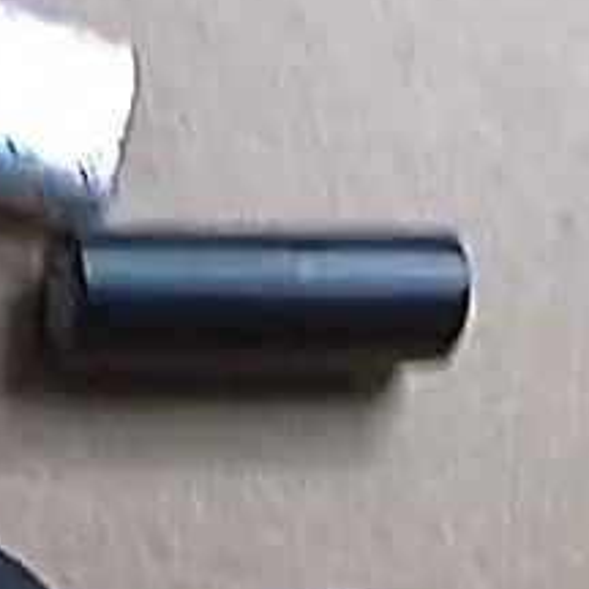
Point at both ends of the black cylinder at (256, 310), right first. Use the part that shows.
(468, 301) and (41, 312)
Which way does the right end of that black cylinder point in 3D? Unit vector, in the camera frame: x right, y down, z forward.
(0.89, 0.01, 0.45)
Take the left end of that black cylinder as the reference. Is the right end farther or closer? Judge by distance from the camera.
Farther.
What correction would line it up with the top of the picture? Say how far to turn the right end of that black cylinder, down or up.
Turn it down by 2 degrees.
